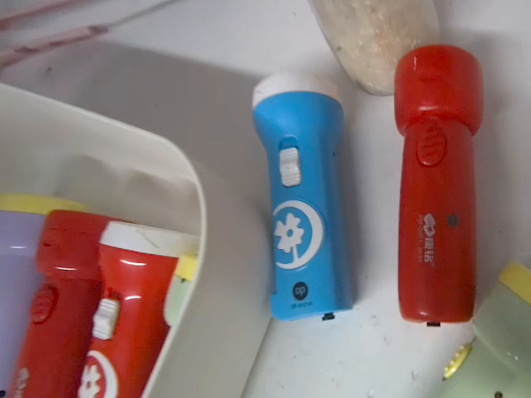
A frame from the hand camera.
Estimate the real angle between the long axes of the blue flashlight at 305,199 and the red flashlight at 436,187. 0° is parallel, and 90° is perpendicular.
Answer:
9 deg
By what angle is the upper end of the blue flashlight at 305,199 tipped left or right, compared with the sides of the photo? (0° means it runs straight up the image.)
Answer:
5 deg left
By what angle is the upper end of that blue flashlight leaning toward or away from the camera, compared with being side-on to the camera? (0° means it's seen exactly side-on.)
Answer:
14 deg away from the camera
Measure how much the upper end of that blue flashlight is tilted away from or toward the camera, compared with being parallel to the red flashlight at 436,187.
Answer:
1 deg toward the camera
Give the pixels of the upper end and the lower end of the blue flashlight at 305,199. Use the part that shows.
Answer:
294,73 and 316,321
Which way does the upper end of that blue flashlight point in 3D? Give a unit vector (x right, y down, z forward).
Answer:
[-0.07, -0.97, 0.23]
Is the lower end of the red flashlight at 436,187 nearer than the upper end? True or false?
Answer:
true
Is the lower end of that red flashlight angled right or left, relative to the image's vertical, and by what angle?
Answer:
0 deg
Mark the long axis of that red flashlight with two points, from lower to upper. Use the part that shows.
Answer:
436,324 and 436,45
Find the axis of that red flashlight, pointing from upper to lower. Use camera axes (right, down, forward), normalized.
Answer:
[-0.09, 0.97, -0.23]
